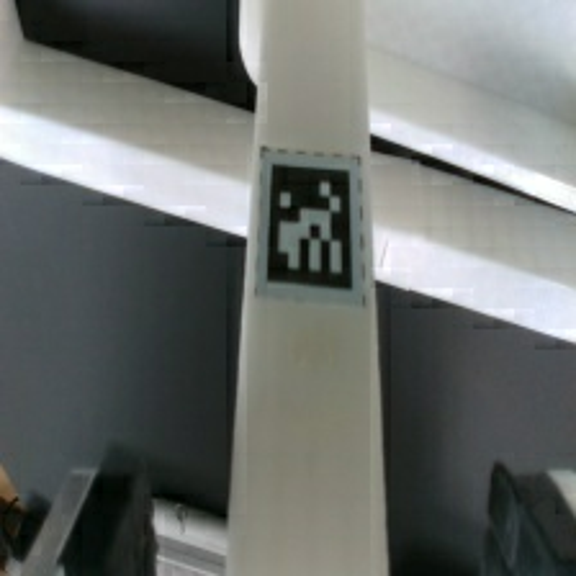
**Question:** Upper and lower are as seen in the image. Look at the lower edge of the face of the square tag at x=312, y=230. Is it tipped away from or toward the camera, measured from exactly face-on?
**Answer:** toward

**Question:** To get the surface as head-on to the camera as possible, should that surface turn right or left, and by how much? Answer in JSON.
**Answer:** {"turn": "left", "degrees": 6}

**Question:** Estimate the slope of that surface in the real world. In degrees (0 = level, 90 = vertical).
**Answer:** 77°

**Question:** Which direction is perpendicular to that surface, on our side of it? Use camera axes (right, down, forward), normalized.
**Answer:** (0.04, -0.47, -0.88)

